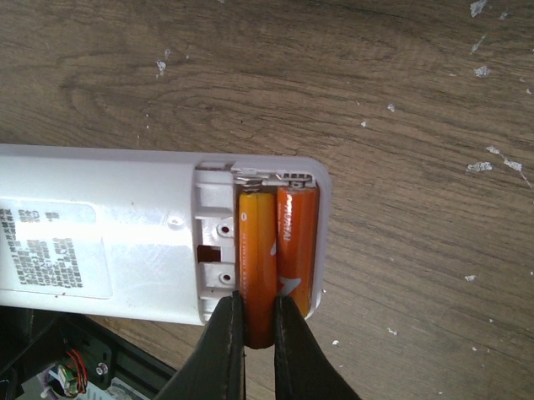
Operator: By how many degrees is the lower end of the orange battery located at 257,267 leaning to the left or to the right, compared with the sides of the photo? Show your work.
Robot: Ends: lower 260,347; upper 255,192
Result: To the right by 2°.
